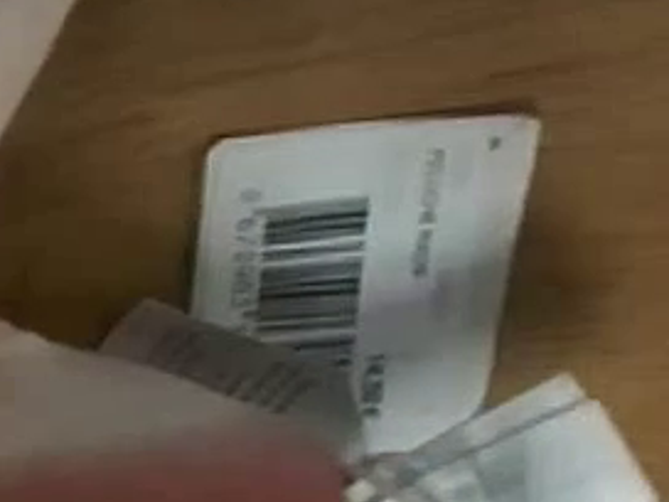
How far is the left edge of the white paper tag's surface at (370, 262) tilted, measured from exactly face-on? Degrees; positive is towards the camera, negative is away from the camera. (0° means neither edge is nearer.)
15
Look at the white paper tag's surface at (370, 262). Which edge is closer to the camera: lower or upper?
Upper
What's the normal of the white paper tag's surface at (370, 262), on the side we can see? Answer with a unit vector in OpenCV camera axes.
[0.22, 0.44, -0.87]
